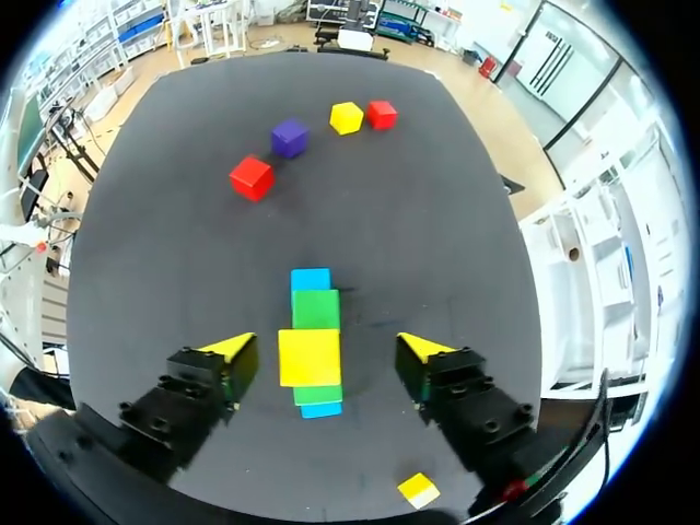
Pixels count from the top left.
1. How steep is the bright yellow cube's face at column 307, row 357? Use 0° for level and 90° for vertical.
2 degrees
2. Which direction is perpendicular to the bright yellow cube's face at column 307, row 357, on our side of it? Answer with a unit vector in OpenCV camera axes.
x=0.21, y=-0.25, z=-0.95
